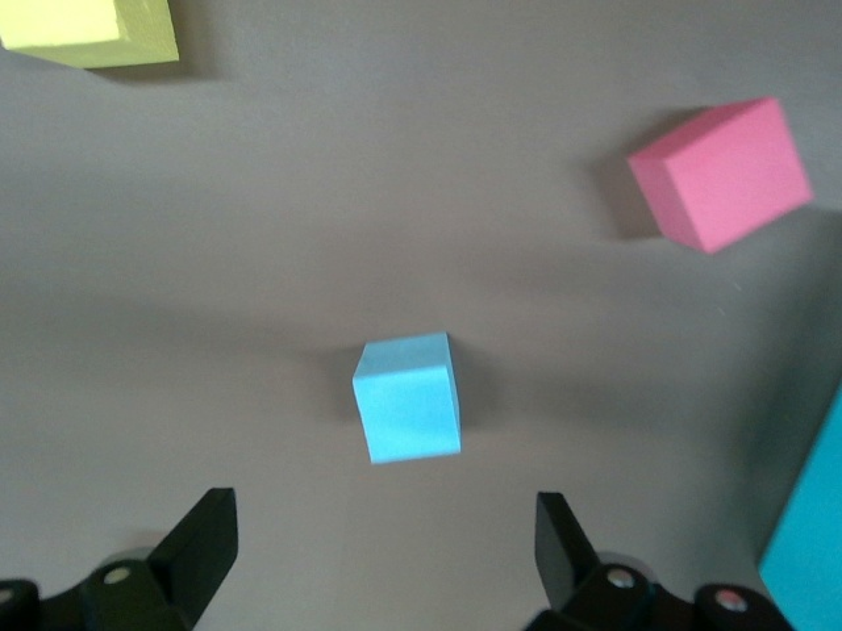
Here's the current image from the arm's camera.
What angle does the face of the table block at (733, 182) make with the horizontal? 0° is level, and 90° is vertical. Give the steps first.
Normal (right, down, forward): [-0.04, 0.30, -0.95]
Up: [-0.03, 0.31, -0.95]
Result: 1 degree
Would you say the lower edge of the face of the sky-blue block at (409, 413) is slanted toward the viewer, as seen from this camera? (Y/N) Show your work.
Normal (right, down, forward): [-0.05, 0.30, -0.95]
Result: N
